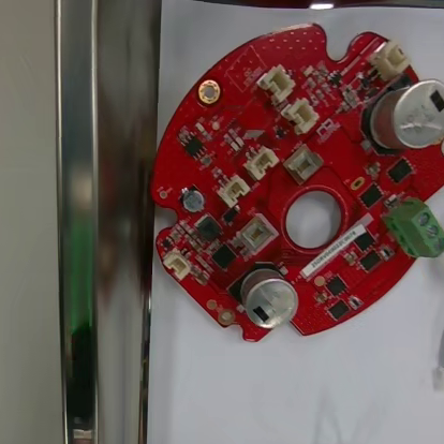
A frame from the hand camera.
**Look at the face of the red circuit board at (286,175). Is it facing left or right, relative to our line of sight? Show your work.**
Normal (right, down, forward): (0.11, 0.13, -0.99)
Result: right

